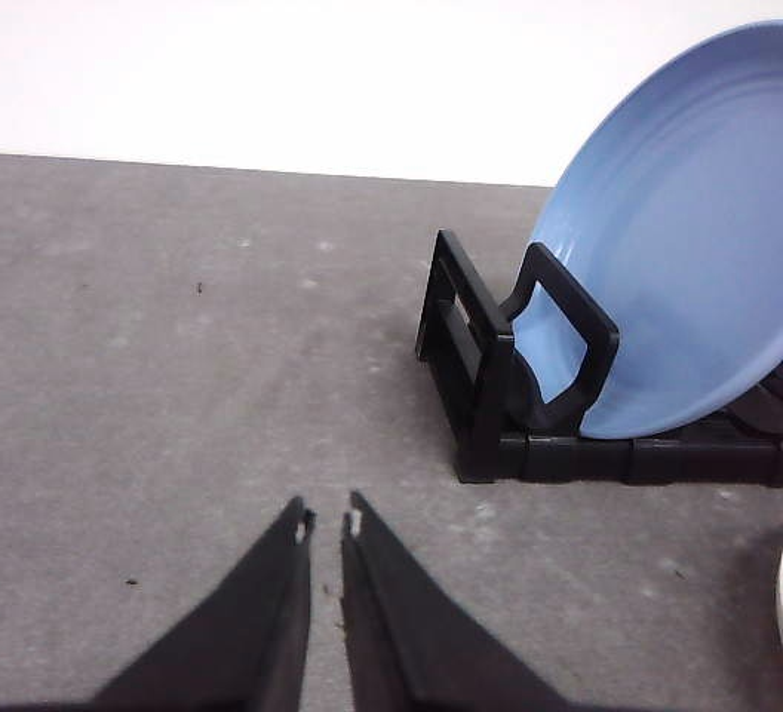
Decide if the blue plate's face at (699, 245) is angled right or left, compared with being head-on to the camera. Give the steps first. Normal (right, down, forward): (-0.89, -0.31, -0.34)
Result: left
